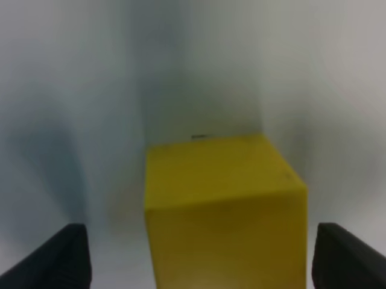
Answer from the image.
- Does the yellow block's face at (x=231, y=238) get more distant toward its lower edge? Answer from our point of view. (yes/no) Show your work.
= Normal (right, down, forward): x=0.08, y=0.33, z=-0.94
Result: Yes.
